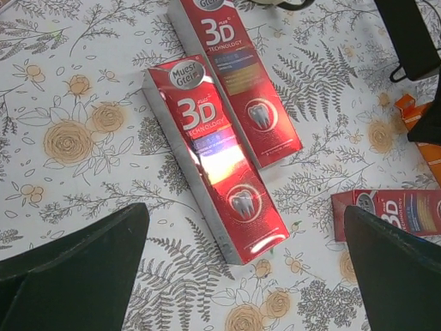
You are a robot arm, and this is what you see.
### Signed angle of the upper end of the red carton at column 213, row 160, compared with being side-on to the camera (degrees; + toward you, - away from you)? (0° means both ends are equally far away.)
-4

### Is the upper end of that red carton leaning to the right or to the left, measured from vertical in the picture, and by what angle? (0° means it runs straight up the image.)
27° left

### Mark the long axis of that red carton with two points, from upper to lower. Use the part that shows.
column 164, row 61 and column 261, row 255

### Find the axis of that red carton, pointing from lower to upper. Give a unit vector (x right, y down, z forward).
(-0.45, -0.89, 0.05)

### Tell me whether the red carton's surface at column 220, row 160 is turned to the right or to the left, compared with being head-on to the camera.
right

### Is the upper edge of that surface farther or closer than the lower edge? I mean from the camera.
farther

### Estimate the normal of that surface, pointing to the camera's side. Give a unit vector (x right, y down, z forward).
(0.32, -0.21, -0.92)

